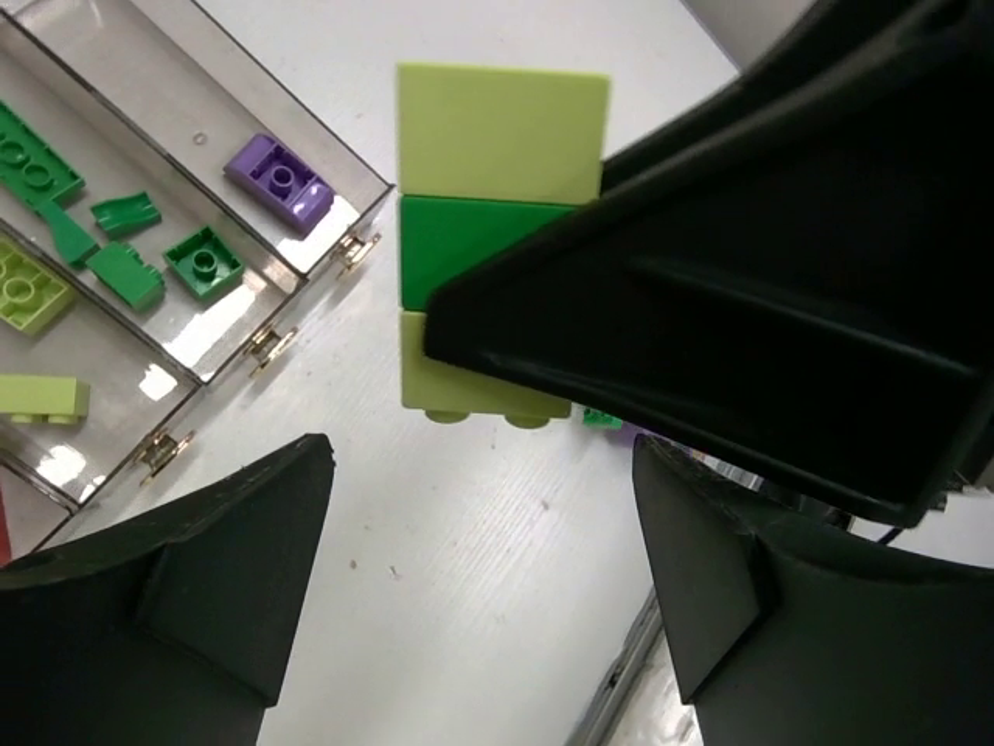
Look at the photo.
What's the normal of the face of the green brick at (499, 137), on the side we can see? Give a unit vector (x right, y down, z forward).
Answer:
(-0.04, 0.44, -0.90)
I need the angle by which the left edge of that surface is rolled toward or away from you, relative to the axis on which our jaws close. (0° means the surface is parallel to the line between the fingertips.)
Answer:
2° away
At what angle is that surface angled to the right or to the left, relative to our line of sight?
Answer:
2° left
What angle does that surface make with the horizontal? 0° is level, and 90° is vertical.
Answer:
42°
